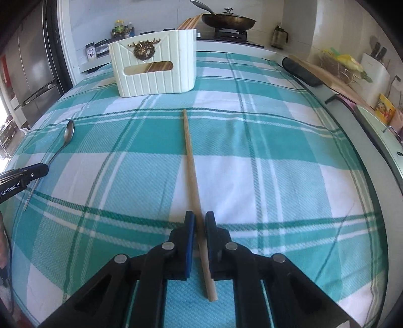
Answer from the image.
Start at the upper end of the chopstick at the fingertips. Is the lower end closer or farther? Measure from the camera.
closer
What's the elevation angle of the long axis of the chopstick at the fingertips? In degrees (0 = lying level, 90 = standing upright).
0 deg
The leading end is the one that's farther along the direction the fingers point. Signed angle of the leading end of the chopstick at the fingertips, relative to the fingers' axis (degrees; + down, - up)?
-40
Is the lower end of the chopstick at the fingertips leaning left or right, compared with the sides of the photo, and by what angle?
right by 8 deg
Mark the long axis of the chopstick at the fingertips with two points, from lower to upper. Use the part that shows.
211,301 and 184,109
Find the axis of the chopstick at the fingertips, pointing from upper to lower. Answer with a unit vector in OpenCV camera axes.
(0.14, 0.77, -0.62)
